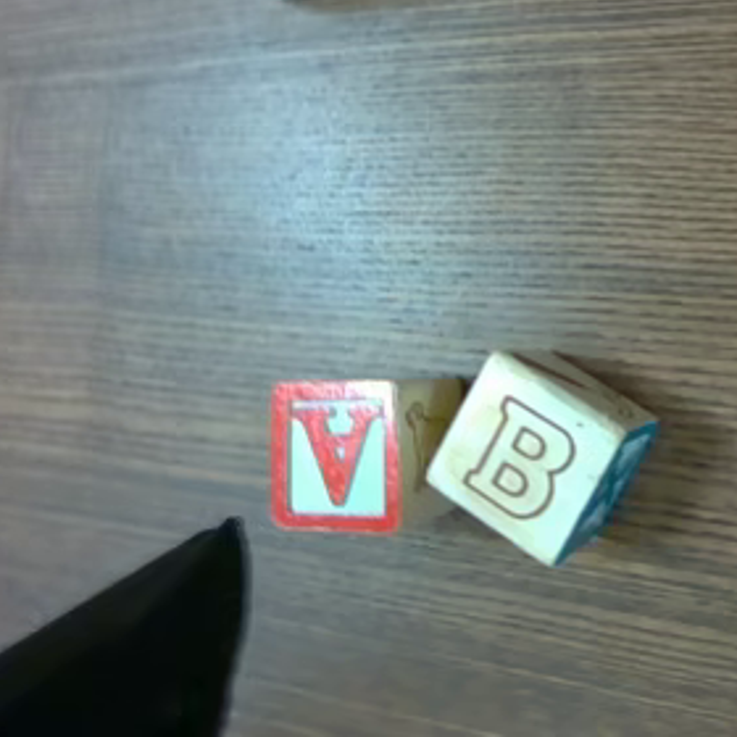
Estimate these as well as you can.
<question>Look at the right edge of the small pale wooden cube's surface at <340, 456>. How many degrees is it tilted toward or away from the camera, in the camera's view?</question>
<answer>33° toward</answer>
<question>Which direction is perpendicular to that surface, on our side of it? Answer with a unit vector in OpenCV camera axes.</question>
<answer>[-0.53, 0.01, -0.85]</answer>
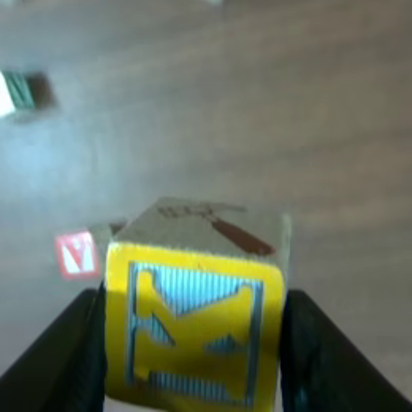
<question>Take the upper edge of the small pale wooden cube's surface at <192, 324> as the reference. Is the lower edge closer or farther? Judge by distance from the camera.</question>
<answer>farther</answer>
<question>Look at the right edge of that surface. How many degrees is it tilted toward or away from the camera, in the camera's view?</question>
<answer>12° toward</answer>
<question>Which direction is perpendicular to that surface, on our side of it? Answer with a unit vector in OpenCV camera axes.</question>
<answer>[-0.17, 0.27, -0.95]</answer>
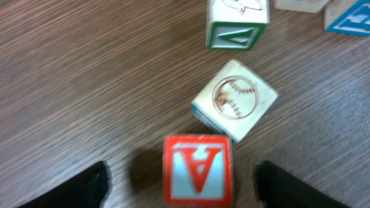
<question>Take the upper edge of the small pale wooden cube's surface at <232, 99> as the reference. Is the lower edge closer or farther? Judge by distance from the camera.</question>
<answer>closer</answer>
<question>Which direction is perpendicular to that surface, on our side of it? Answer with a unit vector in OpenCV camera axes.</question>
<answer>[0.01, -0.12, -0.99]</answer>
